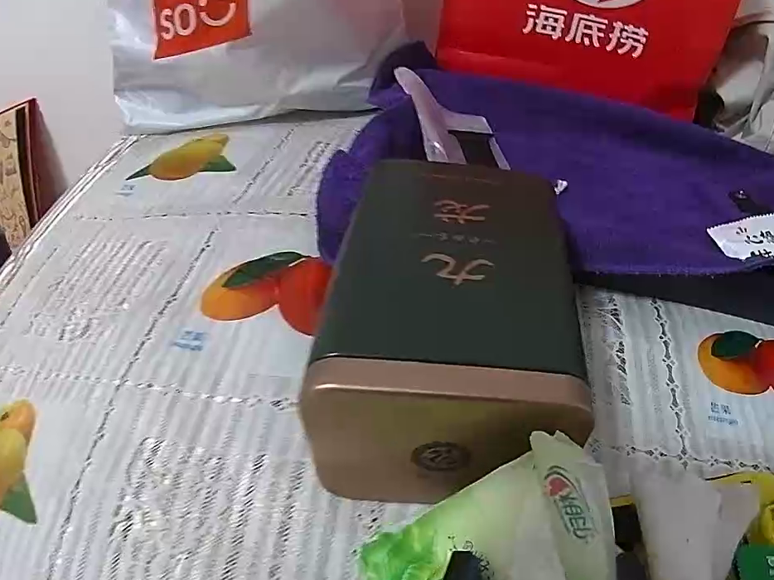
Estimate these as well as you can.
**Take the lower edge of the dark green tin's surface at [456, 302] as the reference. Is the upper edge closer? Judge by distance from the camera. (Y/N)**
N

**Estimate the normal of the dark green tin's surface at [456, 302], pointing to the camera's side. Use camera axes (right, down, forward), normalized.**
(-0.01, -0.74, -0.68)

